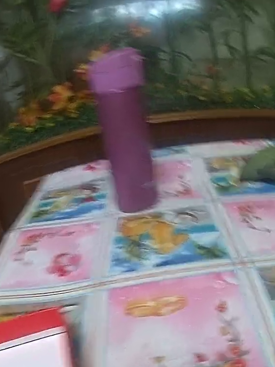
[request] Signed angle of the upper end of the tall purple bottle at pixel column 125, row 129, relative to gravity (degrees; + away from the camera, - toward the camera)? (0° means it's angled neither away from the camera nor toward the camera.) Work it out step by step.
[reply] Ends: upper column 111, row 50; lower column 139, row 211
Axis, lower to upper (right, down, forward): x=-0.17, y=-0.91, z=-0.38
Up: x=-0.17, y=-0.92, z=-0.36
Result: -1
